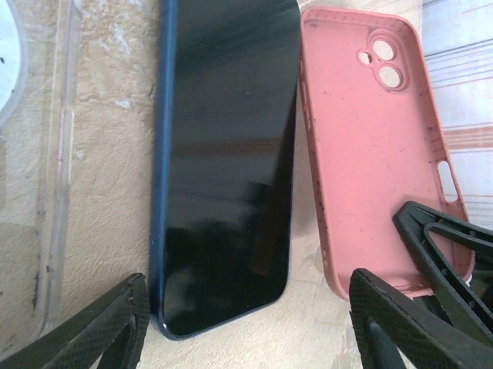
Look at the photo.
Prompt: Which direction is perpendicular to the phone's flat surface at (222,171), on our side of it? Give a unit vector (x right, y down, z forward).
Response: x=0.71, y=0.02, z=-0.70

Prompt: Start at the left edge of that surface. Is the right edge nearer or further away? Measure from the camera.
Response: Further away.

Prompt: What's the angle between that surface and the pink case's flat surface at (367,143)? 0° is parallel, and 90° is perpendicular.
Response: 36°.

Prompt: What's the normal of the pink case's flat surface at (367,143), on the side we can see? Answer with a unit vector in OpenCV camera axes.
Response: x=0.22, y=-0.25, z=-0.94

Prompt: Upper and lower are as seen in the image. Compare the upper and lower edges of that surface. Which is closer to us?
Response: The lower edge.

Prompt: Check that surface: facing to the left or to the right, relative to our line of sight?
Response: To the right.

